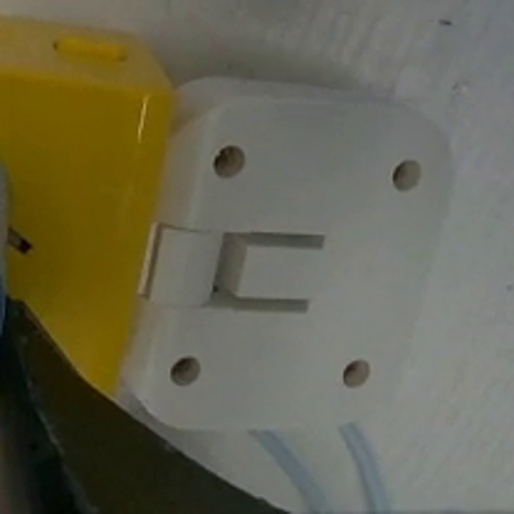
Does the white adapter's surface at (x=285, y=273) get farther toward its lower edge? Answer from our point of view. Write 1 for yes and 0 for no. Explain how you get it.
Normal (right, down, forward): (0.47, 0.38, -0.79)
Result: 1
